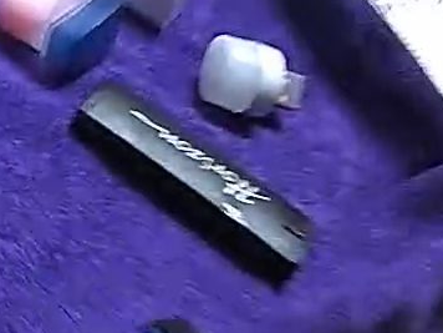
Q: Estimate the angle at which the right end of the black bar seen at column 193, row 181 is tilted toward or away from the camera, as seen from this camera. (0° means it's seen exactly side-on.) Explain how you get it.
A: Ends: right column 302, row 260; left column 82, row 104
Axis, left to right (right, down, forward): (0.83, 0.56, -0.01)
Result: Toward the camera by 2 degrees
